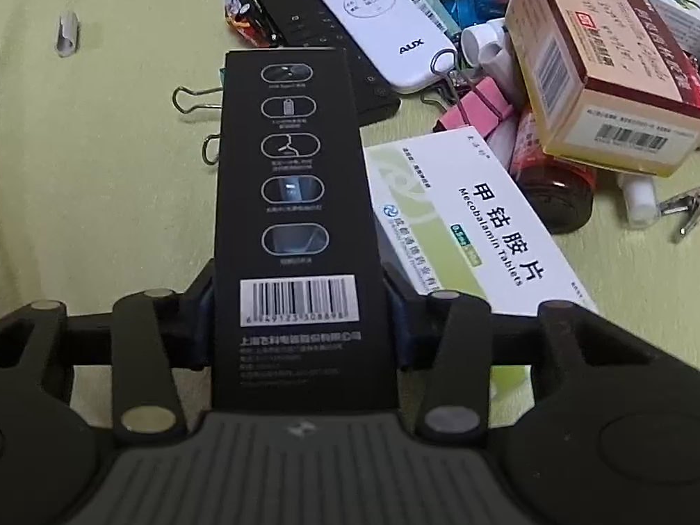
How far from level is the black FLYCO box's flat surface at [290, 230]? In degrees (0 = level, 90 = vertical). 9°
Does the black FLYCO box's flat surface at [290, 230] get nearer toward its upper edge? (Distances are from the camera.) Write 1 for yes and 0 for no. 0
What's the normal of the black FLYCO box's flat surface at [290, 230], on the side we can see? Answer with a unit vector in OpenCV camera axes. x=0.07, y=-0.44, z=-0.89
